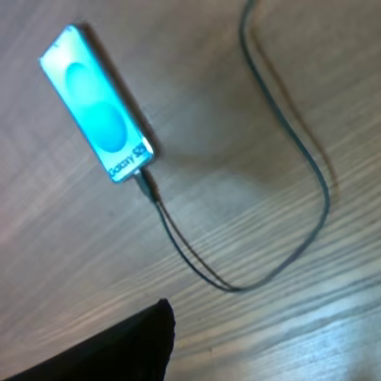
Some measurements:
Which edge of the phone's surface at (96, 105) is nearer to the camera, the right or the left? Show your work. Normal (right, down, forward): [-0.65, 0.26, -0.72]
Result: the right edge
